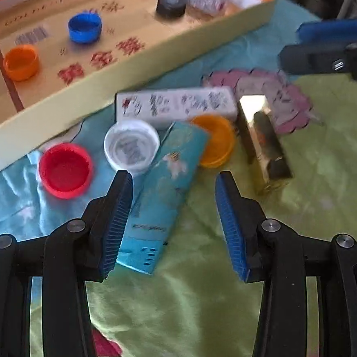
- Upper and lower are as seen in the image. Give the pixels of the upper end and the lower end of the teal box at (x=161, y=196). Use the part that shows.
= (x=190, y=123) and (x=130, y=268)
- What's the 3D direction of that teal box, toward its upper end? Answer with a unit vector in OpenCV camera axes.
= (0.35, -0.90, 0.27)
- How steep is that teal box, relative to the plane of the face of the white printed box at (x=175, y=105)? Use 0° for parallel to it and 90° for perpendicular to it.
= 7 degrees.
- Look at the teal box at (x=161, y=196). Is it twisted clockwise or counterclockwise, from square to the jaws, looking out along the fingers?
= Clockwise.
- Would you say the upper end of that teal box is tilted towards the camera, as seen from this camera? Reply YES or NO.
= NO
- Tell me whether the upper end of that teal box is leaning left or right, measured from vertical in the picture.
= Right.
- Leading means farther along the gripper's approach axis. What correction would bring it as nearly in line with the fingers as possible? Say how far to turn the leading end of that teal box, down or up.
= Turn it 43 degrees down.
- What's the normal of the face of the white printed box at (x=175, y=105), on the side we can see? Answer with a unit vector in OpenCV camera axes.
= (0.08, -0.39, -0.92)
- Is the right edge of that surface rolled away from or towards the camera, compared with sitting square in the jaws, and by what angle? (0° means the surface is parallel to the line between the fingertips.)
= 3 degrees away from the camera.
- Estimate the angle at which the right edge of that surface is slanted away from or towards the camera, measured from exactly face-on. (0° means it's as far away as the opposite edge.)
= 5 degrees away from the camera.
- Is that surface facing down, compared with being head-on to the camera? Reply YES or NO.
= NO
